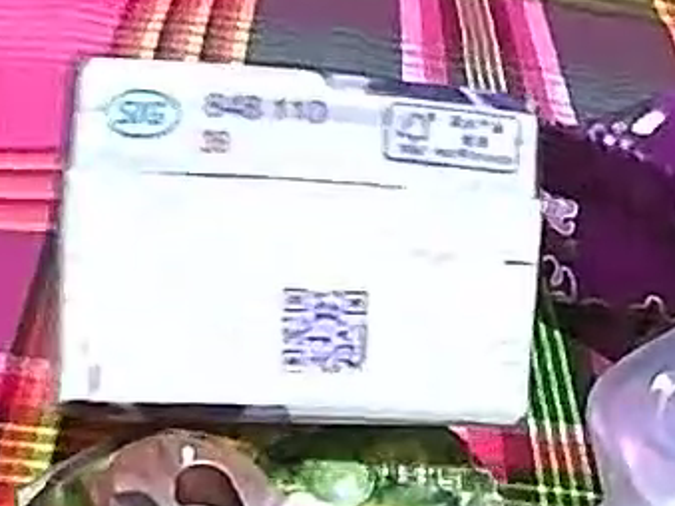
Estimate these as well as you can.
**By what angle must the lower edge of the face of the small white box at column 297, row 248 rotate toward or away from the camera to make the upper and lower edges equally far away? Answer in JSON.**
{"turn": "away", "degrees": 4}

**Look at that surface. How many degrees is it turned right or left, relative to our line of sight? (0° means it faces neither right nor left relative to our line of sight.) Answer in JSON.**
{"direction": "right", "degrees": 8}

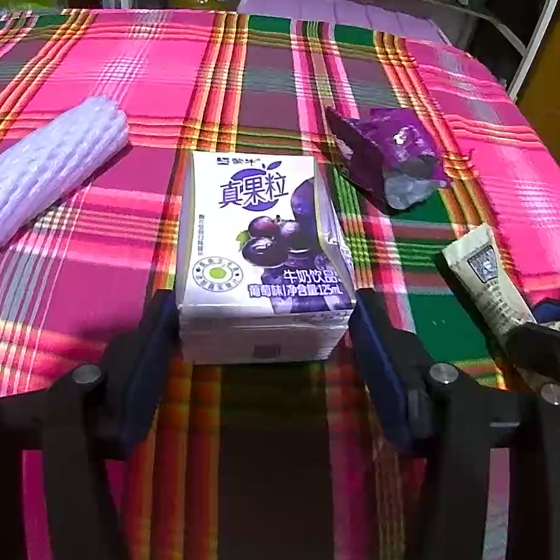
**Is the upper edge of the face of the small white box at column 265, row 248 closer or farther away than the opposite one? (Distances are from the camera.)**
Farther away

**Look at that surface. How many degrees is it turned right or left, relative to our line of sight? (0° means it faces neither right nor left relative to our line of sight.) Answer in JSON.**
{"direction": "right", "degrees": 11}

